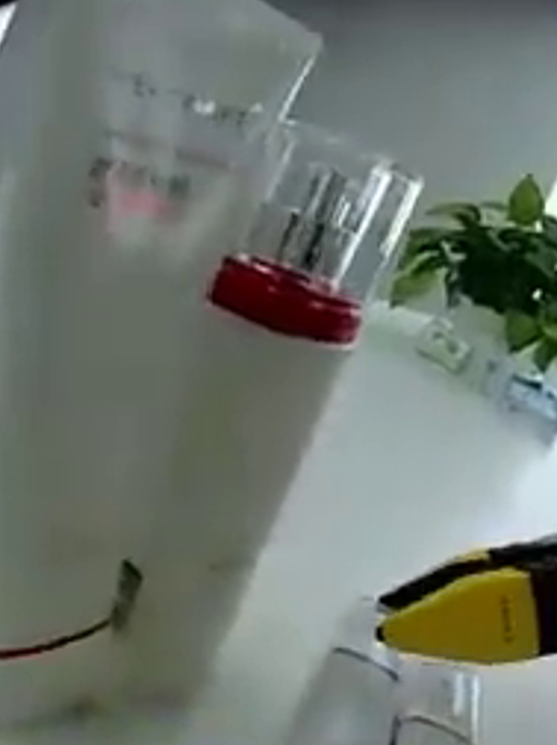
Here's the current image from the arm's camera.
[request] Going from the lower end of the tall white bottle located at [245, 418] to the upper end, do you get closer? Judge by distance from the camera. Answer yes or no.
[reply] Yes.
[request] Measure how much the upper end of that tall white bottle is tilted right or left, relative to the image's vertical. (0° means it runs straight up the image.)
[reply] 21° right.
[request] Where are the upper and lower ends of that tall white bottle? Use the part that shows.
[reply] [358, 144] and [146, 700]
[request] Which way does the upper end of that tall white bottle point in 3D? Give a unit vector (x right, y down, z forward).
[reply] (0.36, -0.92, -0.17)
